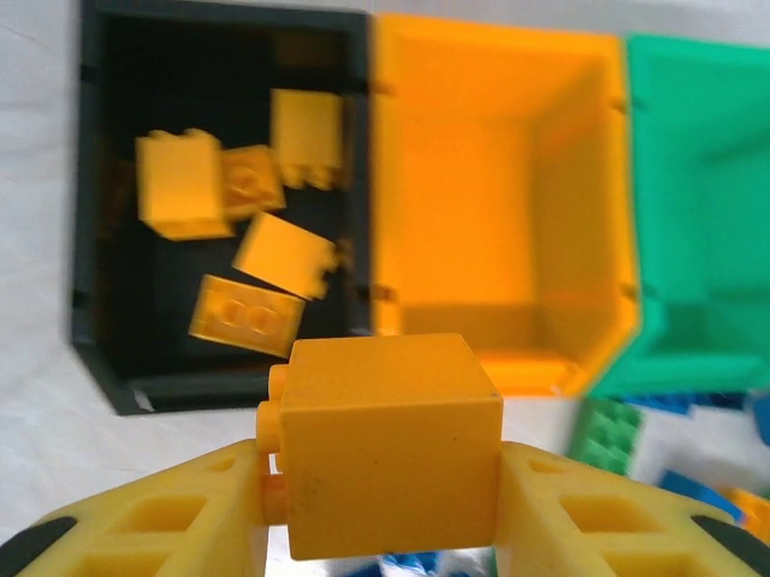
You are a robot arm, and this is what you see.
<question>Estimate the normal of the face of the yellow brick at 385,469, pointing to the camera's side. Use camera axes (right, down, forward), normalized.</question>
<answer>(0.08, 0.26, -0.96)</answer>
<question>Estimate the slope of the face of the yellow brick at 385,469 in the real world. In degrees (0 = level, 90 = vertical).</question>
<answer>17°</answer>
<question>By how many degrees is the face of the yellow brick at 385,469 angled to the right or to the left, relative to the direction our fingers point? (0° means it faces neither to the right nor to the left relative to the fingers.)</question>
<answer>to the right by 4°</answer>
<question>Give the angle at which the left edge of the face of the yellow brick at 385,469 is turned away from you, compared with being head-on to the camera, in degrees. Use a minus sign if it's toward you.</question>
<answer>-6</answer>
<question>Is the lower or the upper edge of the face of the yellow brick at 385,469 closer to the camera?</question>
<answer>the upper edge</answer>
